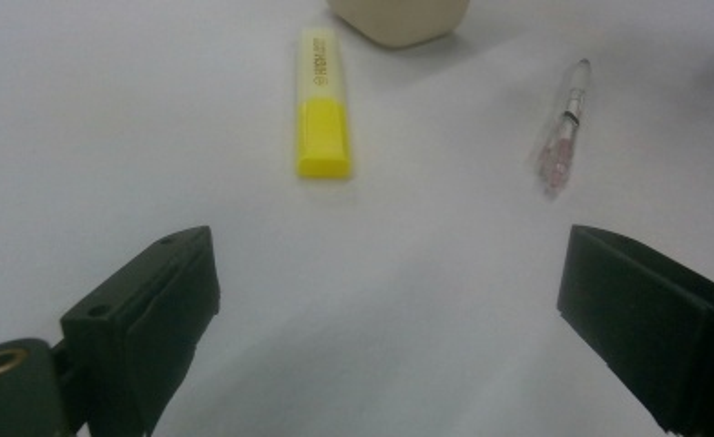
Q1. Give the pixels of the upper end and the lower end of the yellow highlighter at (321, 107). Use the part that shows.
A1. (318, 29) and (323, 178)

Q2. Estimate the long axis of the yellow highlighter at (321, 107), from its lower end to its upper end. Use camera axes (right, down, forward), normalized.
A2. x=-0.08, y=-0.79, z=0.61

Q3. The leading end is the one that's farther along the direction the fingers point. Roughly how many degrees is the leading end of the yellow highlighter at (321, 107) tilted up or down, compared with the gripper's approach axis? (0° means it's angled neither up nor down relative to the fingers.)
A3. 35° up.

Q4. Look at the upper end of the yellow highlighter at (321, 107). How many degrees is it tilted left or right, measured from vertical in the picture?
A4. 2° left.

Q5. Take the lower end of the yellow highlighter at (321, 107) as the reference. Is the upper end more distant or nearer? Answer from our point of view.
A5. More distant.

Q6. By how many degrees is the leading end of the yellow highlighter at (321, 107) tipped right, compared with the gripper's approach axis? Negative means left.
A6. -5

